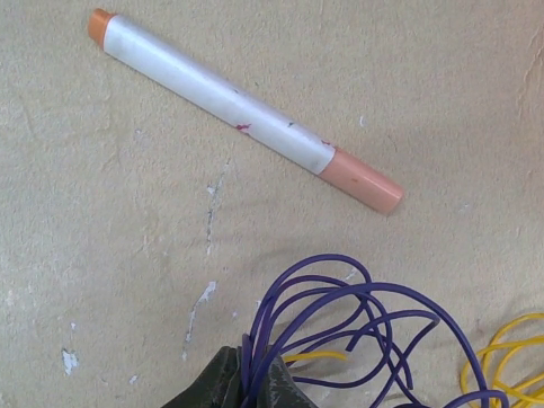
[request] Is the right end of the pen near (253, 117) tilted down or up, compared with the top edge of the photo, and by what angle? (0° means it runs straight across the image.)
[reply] 31° down
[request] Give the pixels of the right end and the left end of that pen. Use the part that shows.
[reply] (397, 204) and (90, 18)
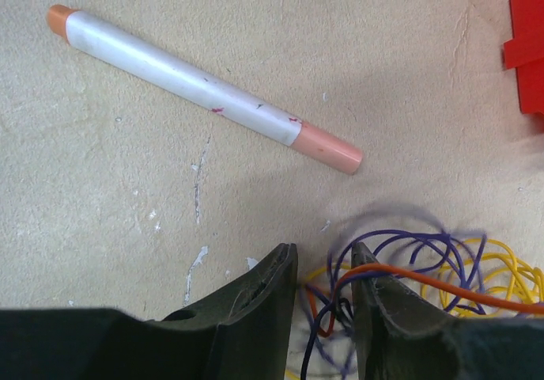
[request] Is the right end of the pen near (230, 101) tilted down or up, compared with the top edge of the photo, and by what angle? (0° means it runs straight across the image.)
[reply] 26° down
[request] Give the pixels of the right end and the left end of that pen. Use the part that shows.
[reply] (360, 163) and (47, 13)
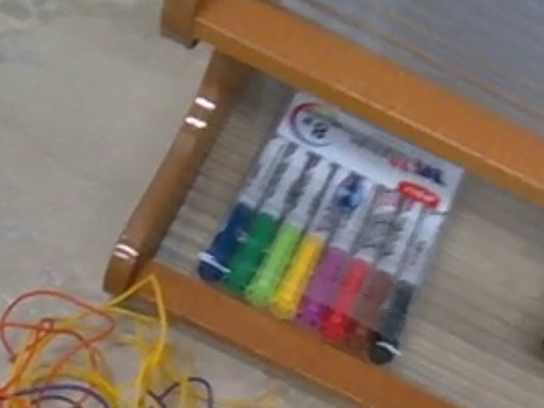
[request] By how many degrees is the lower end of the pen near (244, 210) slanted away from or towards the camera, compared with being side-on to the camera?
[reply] 32° towards
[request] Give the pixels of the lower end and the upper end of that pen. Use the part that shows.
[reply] (207, 280) and (283, 137)
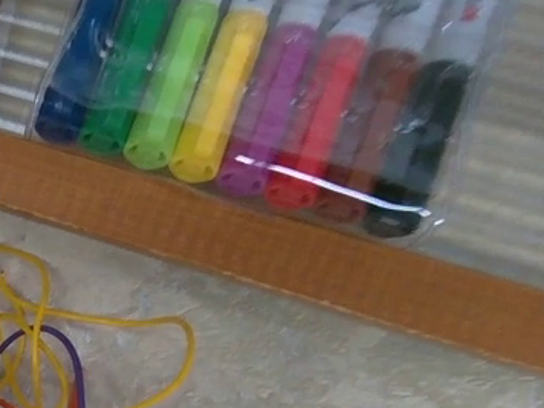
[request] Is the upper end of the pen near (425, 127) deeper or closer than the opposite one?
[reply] deeper
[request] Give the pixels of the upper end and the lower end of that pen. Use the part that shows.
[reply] (474, 0) and (385, 237)
